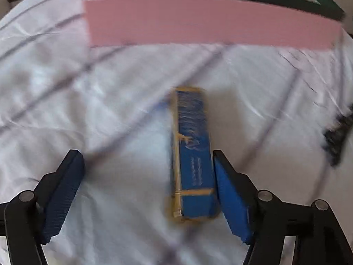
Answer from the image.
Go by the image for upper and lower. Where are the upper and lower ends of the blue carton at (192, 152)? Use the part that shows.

(185, 86) and (196, 219)

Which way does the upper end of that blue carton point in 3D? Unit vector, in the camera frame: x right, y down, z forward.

x=-0.05, y=-0.85, z=0.53

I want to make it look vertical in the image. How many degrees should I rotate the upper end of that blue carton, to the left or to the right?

Turn it 5° right.

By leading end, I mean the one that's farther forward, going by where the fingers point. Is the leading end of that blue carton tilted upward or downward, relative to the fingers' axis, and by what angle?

33° up.

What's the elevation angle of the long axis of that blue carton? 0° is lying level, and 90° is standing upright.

6°.

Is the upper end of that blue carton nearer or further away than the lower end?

Further away.

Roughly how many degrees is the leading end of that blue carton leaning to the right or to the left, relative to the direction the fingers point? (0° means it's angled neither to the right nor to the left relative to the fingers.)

4° right.

